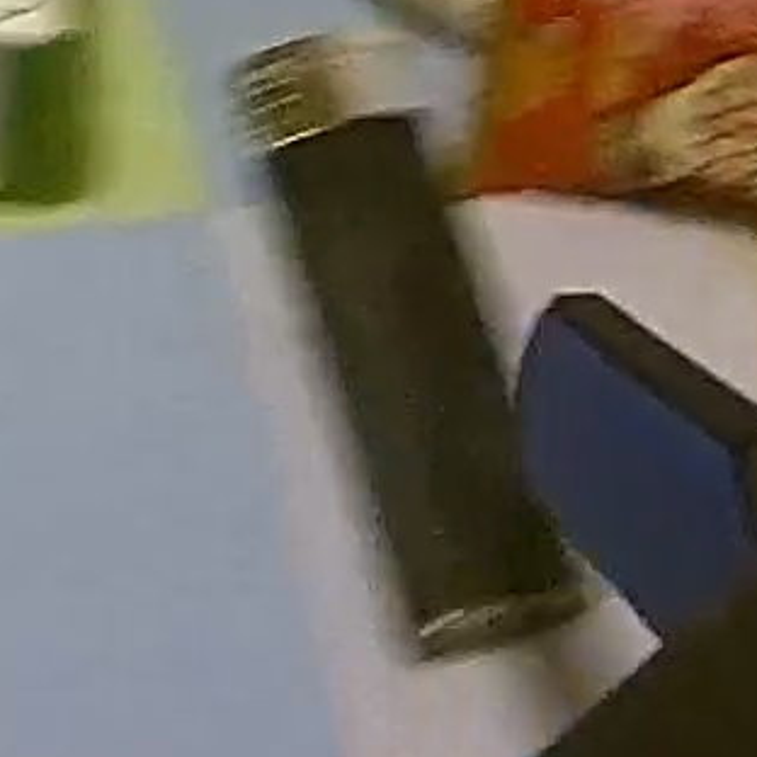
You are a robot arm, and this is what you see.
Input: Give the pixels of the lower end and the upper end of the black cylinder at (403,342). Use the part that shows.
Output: (504,647) and (297,37)
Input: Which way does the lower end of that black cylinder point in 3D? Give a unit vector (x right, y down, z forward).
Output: (0.29, 0.87, -0.40)
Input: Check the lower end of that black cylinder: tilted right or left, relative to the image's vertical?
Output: Right.
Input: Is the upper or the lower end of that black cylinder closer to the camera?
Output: Lower.
